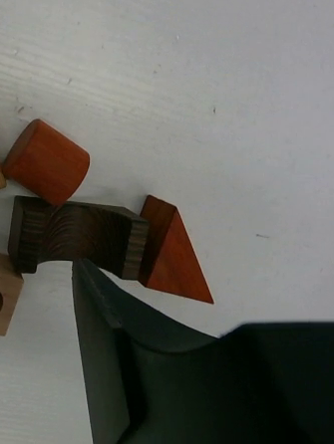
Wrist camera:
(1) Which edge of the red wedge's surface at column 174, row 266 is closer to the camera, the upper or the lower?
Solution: The upper edge
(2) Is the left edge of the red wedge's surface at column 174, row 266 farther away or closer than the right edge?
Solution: Closer
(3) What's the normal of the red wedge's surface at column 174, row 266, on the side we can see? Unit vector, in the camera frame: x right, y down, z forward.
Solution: (0.51, 0.29, -0.81)
